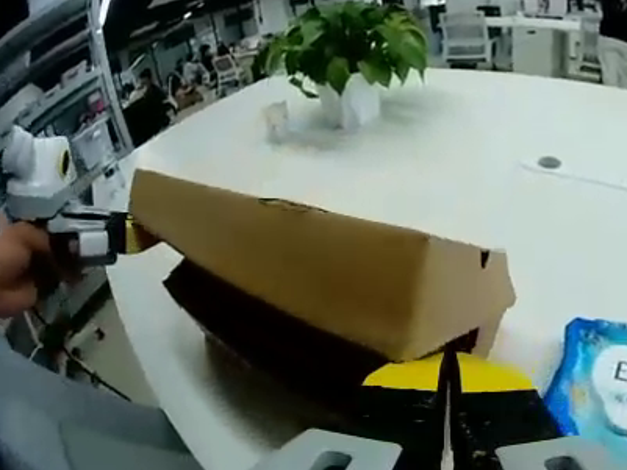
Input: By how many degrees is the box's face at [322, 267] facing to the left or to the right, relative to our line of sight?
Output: 38° left
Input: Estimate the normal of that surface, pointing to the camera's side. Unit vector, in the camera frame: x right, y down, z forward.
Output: [-0.64, -0.13, -0.76]
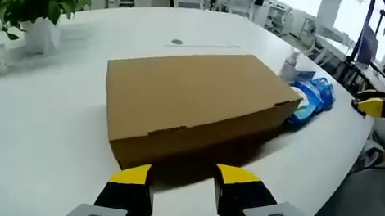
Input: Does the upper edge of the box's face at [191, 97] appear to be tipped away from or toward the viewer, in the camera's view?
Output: away
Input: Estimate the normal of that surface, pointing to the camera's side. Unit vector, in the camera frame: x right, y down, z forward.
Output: [0.15, -0.71, -0.69]
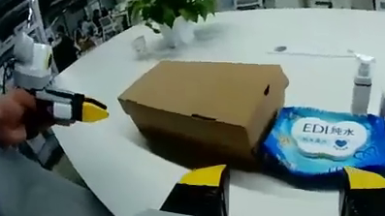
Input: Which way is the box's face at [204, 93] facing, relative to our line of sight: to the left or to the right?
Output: left
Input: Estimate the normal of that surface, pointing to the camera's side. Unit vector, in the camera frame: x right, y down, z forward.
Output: [-0.33, -0.75, -0.57]
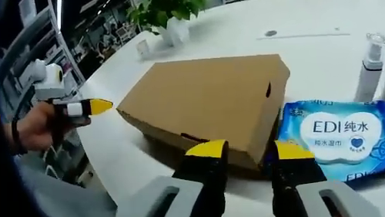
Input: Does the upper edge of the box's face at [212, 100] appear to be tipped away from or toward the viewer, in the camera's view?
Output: away
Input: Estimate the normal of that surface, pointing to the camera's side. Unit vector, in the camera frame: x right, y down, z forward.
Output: [-0.45, -0.61, -0.65]
